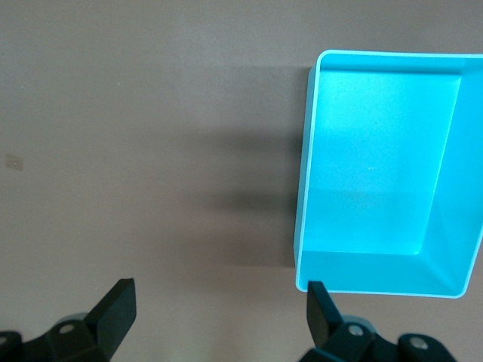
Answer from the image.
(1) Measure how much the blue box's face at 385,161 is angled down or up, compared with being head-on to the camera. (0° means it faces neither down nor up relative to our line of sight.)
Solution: Down by 14°.
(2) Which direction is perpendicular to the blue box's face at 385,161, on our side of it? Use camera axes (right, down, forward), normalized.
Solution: x=-0.04, y=0.28, z=-0.96
